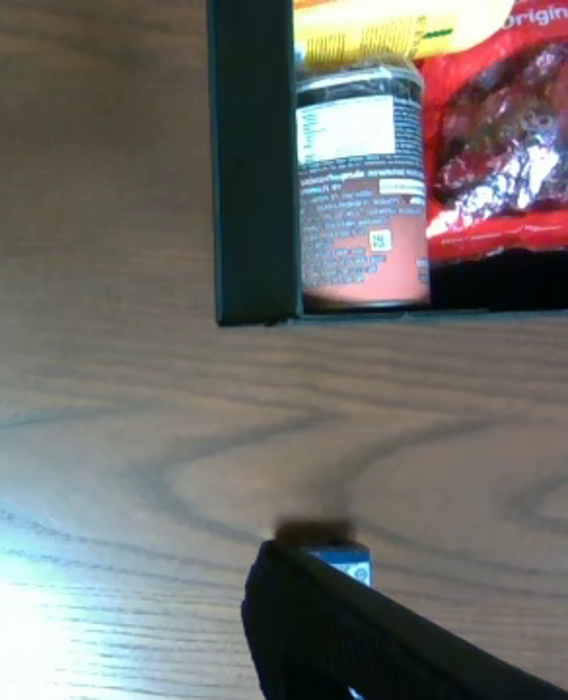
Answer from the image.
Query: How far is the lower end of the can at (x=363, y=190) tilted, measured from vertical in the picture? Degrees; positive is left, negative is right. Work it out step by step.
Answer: Ends: lower (x=366, y=309); upper (x=360, y=63)
Result: -1
